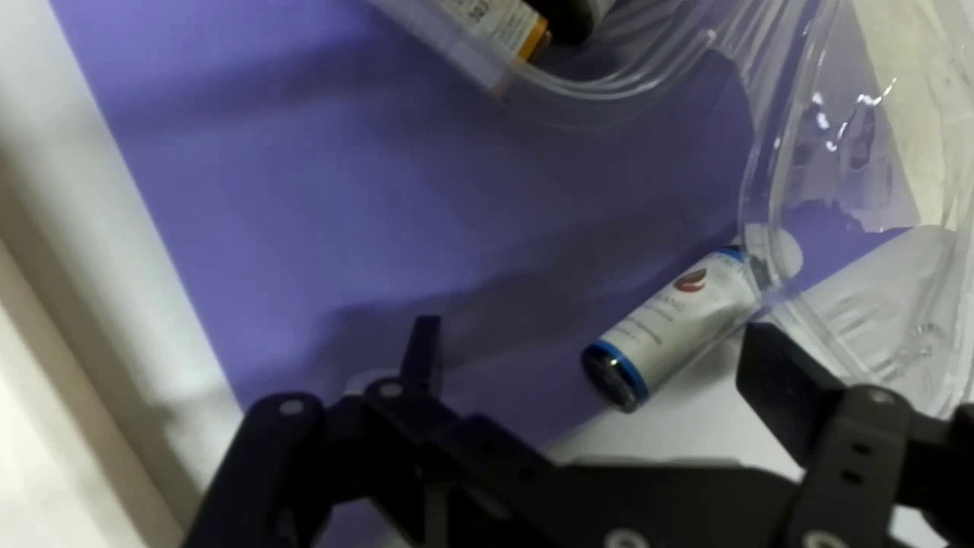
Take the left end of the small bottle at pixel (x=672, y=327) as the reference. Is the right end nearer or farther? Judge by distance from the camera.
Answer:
farther
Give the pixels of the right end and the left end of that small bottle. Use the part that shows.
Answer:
(x=750, y=259) and (x=599, y=391)
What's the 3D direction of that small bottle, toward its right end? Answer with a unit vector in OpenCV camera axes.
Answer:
[0.77, -0.57, 0.28]
